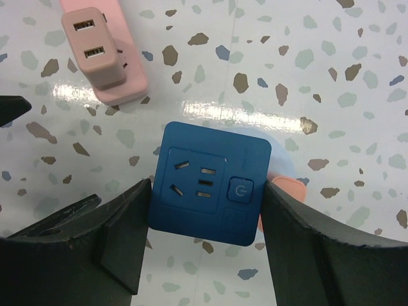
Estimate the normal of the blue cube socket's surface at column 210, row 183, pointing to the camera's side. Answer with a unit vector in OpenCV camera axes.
[0.00, -0.03, -1.00]
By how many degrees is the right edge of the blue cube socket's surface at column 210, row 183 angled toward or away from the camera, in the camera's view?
Away by 1°.
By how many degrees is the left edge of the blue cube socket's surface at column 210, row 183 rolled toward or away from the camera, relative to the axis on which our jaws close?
Toward by 1°.
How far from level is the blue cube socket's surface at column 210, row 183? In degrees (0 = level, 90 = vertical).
4°.
